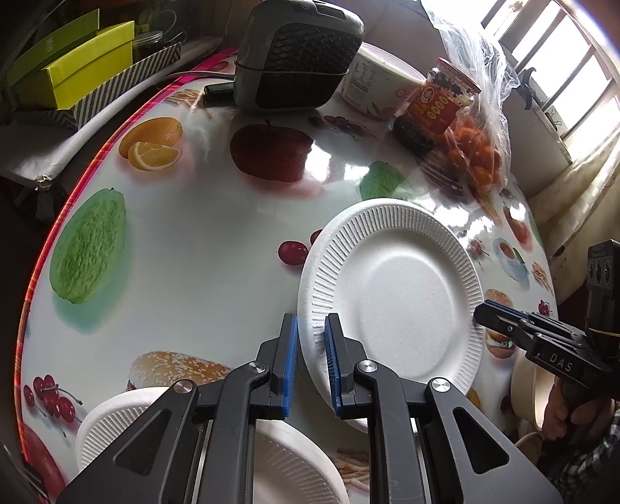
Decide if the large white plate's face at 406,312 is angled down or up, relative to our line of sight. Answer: Up.
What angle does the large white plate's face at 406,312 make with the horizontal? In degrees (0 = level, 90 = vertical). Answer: 2 degrees.
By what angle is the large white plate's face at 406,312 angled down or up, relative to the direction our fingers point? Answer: 38 degrees up.
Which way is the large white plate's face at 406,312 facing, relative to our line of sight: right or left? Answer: Right.
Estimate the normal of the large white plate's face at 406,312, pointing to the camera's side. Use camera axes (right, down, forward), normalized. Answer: x=0.32, y=-0.39, z=-0.86
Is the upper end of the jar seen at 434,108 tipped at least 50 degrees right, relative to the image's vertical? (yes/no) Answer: No.
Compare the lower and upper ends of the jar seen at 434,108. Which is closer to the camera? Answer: Upper.
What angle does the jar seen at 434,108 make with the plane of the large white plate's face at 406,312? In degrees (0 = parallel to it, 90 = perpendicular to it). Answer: 89 degrees.
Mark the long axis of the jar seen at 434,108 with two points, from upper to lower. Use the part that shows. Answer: 463,72 and 404,145
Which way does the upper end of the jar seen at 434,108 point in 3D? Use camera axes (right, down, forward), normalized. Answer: x=0.31, y=-0.41, z=-0.86
